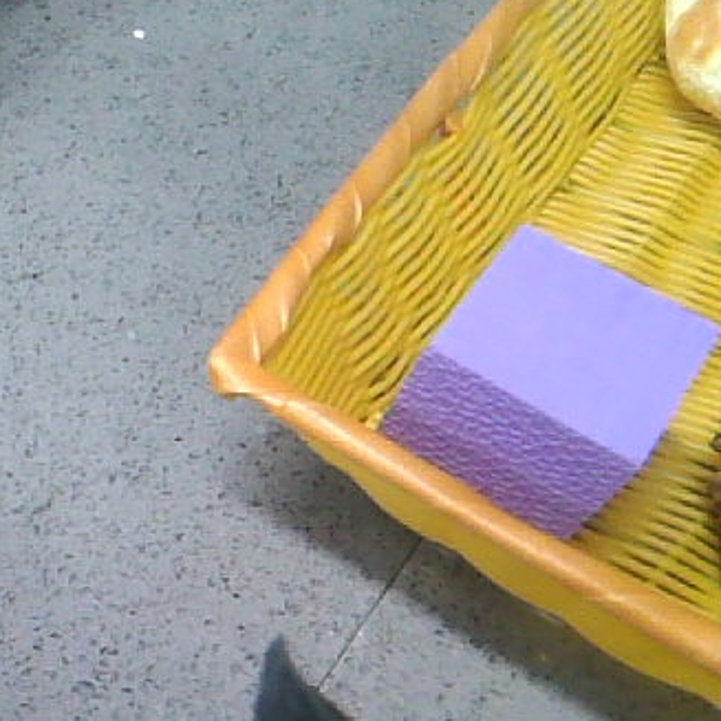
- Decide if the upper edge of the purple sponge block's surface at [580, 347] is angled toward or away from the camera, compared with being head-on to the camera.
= Away from the camera.
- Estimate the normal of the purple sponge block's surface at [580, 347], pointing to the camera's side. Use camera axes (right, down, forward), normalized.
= (0.29, -0.60, -0.75)
